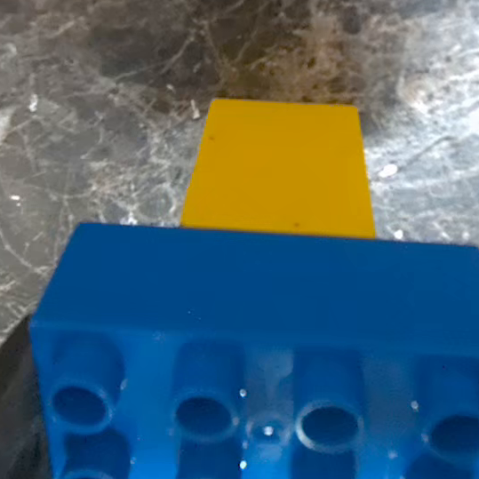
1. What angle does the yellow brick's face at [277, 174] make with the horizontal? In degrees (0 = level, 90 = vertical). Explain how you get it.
Normal (right, down, forward): x=0.00, y=-0.72, z=-0.70
Up: x=-0.11, y=0.66, z=-0.75
Result: 87 degrees
